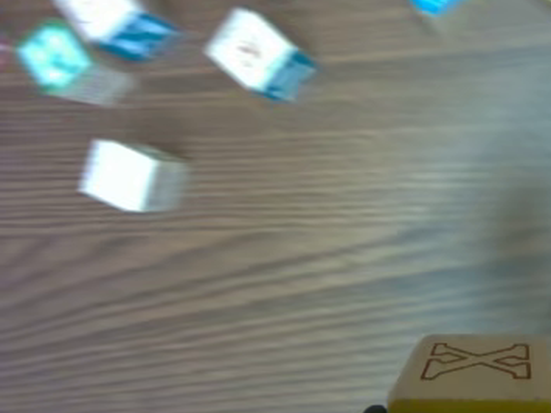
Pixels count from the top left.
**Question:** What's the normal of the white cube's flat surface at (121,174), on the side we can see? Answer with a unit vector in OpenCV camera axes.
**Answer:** (-0.45, 0.06, -0.89)

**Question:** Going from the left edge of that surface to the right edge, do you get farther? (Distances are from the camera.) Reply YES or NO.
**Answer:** NO

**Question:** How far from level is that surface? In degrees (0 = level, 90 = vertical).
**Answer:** 3°

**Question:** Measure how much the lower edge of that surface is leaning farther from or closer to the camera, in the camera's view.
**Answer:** 1° farther from the camera

